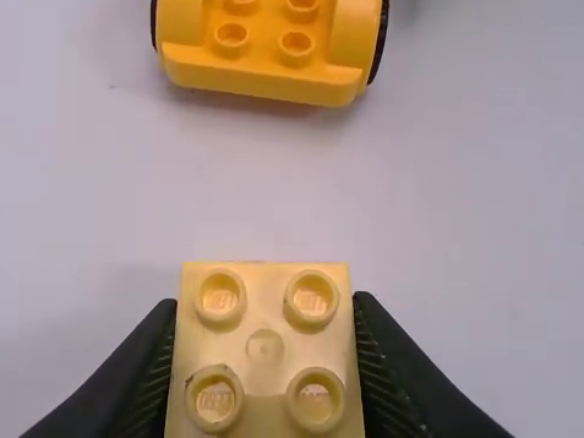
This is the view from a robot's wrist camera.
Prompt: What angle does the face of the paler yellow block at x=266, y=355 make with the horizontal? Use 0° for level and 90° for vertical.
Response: 3°

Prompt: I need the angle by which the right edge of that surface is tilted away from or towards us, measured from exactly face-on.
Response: away from us by 1°

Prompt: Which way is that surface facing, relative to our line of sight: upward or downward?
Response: upward

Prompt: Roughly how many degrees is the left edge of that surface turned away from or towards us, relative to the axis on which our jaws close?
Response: towards us by 1°

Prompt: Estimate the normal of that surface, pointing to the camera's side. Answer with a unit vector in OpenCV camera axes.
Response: x=0.06, y=-0.43, z=-0.90

